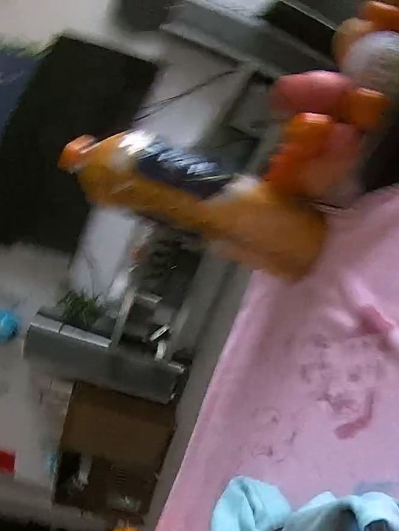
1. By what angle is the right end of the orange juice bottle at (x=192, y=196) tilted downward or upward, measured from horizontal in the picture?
22 deg downward.
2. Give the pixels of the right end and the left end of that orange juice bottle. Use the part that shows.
(x=319, y=253) and (x=63, y=149)
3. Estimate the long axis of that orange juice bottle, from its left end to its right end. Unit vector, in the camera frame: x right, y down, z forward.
(0.92, 0.38, 0.11)
